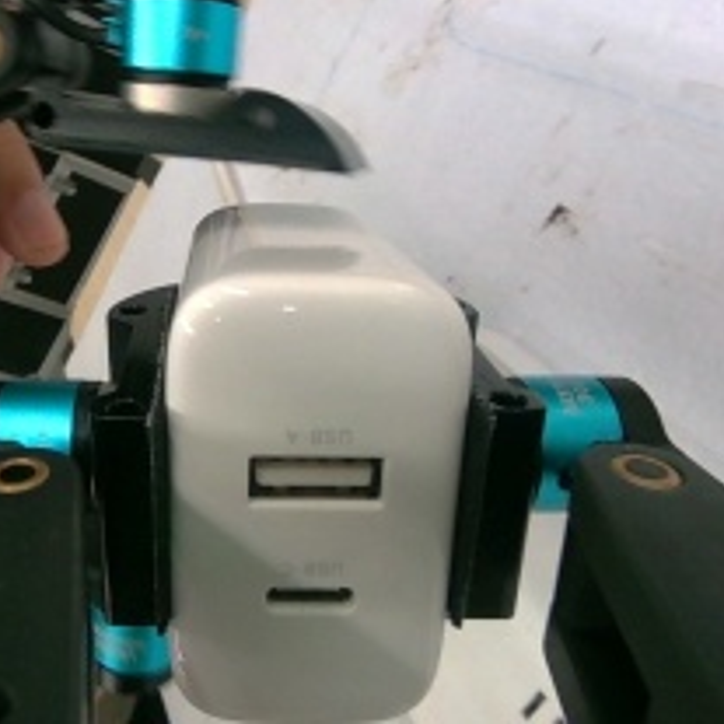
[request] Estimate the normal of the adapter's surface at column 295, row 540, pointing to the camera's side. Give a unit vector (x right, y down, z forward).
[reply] x=0.17, y=0.30, z=-0.94
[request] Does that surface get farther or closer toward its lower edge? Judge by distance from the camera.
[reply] farther
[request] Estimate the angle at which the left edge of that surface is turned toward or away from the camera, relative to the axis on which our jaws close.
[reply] away by 2 degrees
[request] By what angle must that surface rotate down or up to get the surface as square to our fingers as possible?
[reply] turn it down by 4 degrees
